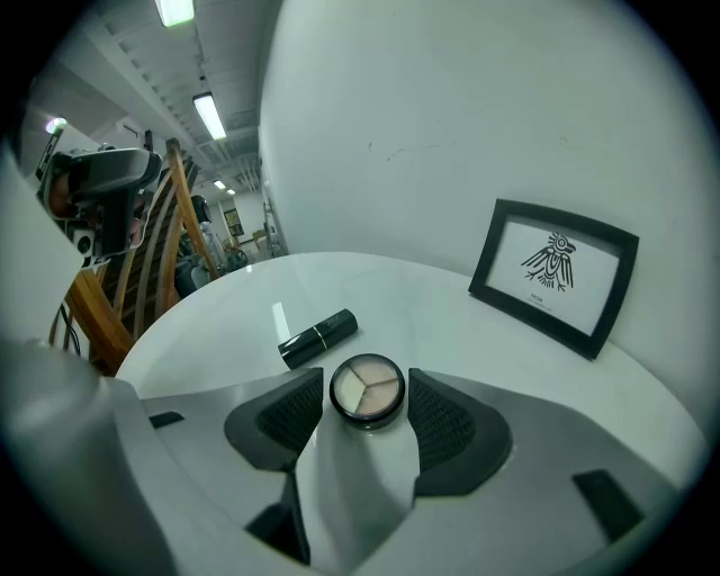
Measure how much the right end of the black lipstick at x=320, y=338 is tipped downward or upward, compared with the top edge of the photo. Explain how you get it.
Ends: right x=355, y=317; left x=282, y=359
Result: 30° up
